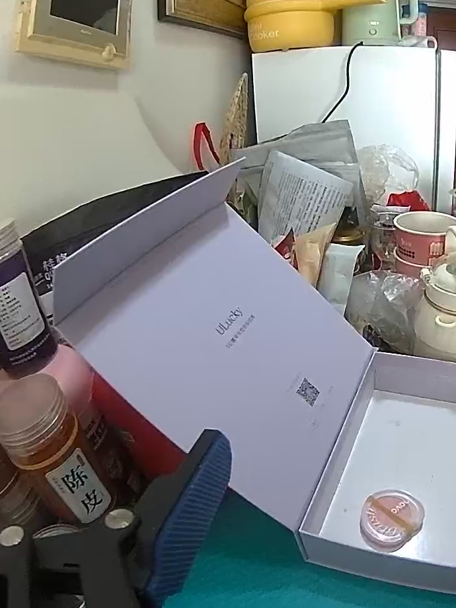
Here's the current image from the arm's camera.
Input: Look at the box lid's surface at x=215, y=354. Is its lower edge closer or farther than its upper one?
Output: closer
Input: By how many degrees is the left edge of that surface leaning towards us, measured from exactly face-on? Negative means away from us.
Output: 27
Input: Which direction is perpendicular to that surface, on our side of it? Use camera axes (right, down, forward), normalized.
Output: [0.44, -0.50, -0.74]
